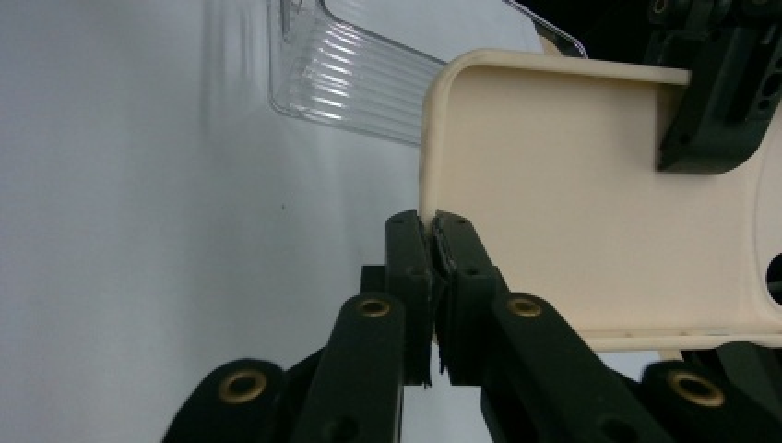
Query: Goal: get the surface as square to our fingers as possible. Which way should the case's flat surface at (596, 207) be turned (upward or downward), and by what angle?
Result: Turn it down by 9°
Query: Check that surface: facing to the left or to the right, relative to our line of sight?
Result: Right
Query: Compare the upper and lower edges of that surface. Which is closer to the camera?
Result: Upper
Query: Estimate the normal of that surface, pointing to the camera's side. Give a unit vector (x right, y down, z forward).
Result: [0.10, 0.16, -0.98]
